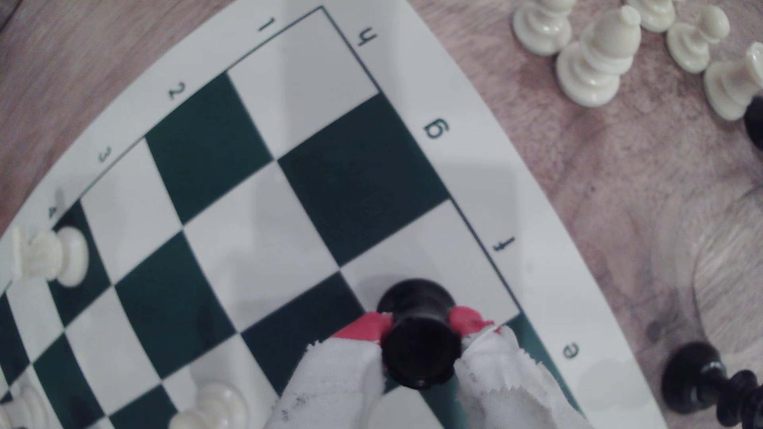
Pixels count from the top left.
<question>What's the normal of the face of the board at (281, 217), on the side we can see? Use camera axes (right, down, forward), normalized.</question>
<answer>(-0.10, -0.10, -0.99)</answer>
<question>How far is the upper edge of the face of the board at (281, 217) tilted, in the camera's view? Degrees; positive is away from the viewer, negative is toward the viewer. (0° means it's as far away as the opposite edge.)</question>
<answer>6</answer>
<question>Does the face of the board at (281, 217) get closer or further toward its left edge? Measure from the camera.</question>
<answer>Further.</answer>
